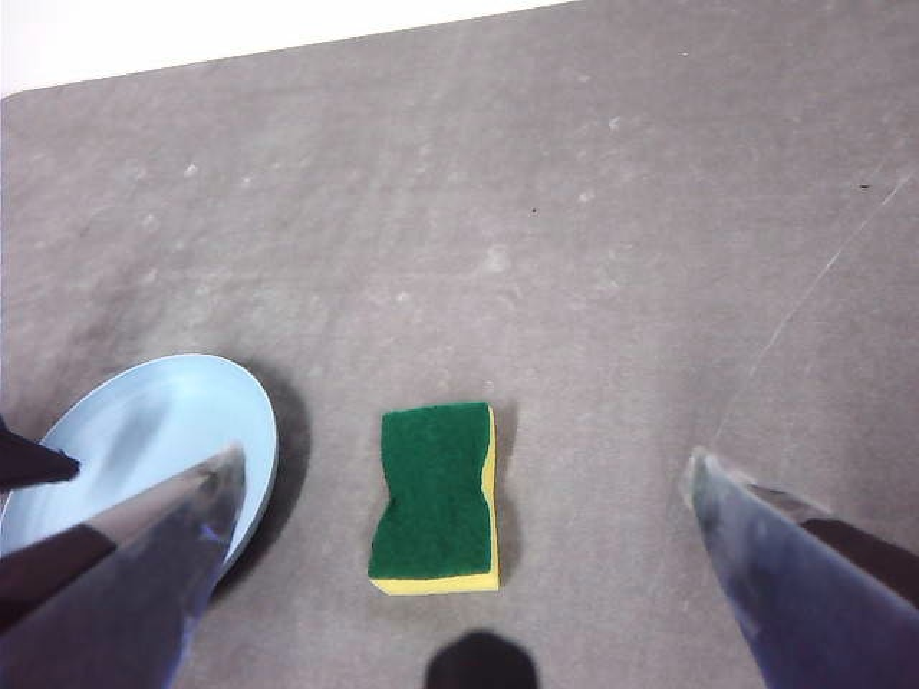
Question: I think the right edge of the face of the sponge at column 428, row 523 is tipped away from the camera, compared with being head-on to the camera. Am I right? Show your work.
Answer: Normal (right, down, forward): [-0.23, -0.52, -0.82]
Result: no

